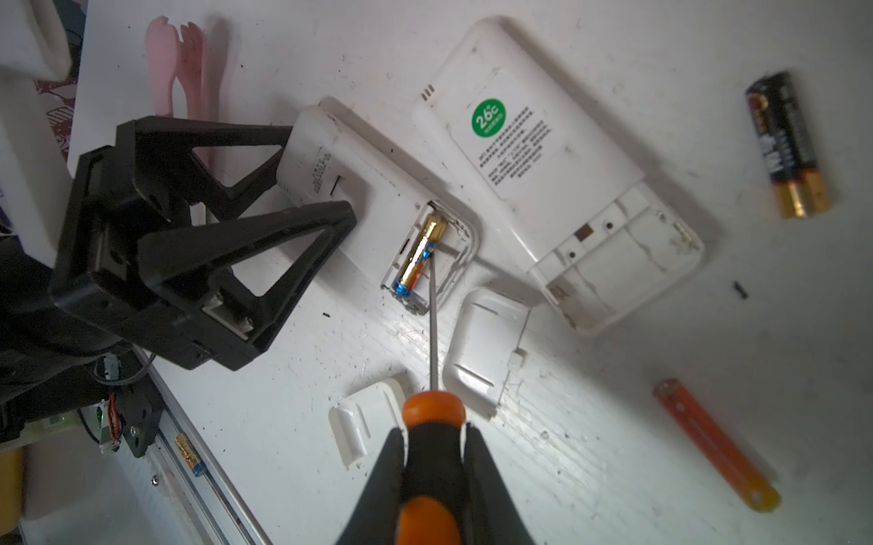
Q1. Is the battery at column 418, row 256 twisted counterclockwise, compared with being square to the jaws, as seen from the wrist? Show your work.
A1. Ends: upper column 439, row 216; lower column 398, row 296
Axis, lower to upper (right, down, forward): (0.48, -0.84, -0.25)
Fingers: (-0.01, -0.46, 0.89)
Result: no

